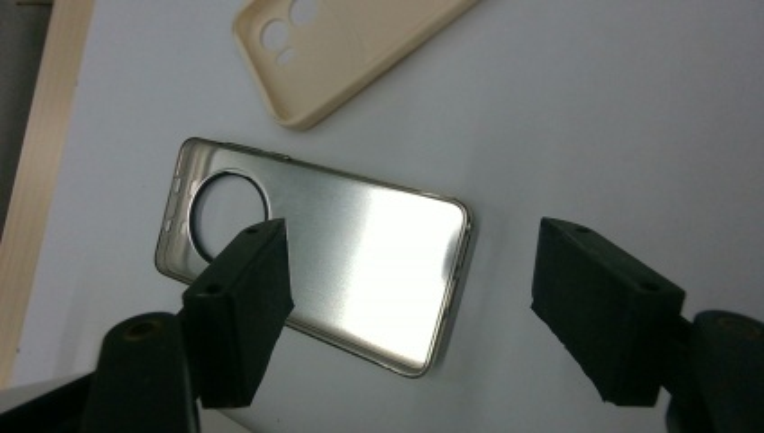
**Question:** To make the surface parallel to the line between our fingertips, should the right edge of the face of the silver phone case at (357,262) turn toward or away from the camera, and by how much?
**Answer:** Turn it 22 degrees away from the camera

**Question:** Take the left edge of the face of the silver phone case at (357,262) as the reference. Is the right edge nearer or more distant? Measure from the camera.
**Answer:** Nearer

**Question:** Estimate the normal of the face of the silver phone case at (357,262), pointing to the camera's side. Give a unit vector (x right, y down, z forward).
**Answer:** [-0.38, -0.08, -0.92]

